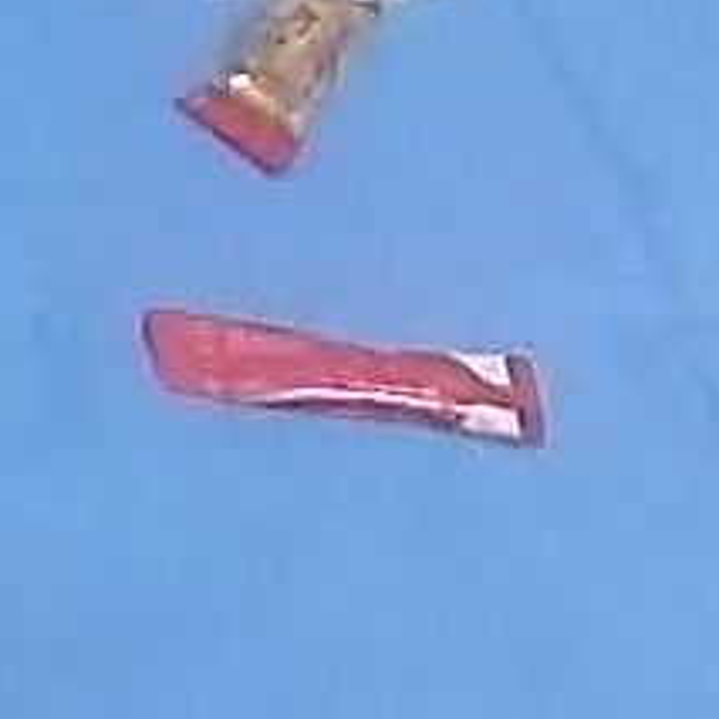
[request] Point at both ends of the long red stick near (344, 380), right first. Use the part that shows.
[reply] (551, 407) and (136, 354)
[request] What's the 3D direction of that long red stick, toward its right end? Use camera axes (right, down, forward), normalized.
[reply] (0.92, 0.10, 0.39)
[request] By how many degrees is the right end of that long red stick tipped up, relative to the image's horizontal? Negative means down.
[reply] -7
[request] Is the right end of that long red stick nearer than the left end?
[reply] nope
